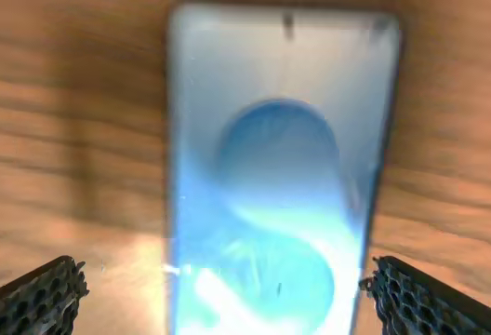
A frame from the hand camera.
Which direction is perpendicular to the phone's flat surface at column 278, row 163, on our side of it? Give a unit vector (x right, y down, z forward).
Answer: [0.12, 0.23, -0.97]
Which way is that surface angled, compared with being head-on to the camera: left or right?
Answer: Right.
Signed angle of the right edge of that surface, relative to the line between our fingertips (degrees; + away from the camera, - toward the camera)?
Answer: 3
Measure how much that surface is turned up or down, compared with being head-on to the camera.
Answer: 13 degrees down.
